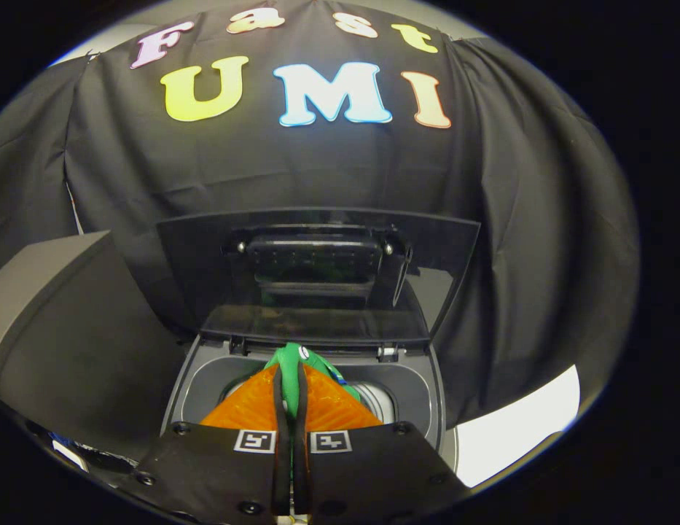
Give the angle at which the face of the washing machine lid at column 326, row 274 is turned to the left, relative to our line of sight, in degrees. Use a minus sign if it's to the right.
5
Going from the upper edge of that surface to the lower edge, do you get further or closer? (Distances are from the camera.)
further
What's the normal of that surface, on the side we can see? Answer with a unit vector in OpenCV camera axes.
(-0.02, 0.49, -0.87)
